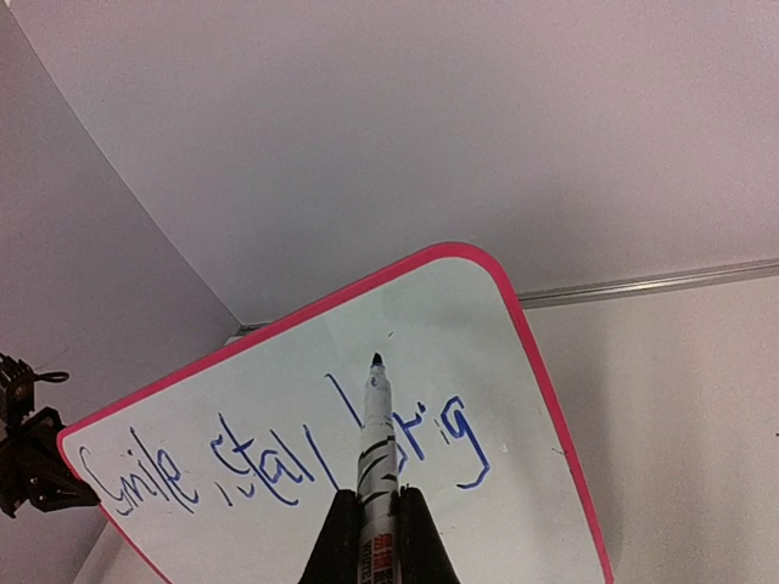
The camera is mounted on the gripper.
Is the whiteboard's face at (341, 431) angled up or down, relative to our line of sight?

down

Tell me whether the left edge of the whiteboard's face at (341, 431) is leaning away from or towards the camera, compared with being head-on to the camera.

away

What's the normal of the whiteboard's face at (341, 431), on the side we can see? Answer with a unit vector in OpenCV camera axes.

(-0.13, 0.25, -0.96)

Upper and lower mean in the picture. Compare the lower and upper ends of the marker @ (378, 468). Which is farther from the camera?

upper

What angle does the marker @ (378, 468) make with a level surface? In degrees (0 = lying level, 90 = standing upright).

16°

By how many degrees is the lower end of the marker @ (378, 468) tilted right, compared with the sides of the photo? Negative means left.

0

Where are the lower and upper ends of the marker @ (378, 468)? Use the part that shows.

(379, 583) and (377, 354)

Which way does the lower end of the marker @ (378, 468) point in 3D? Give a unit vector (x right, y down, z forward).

(0.03, 0.28, -0.96)

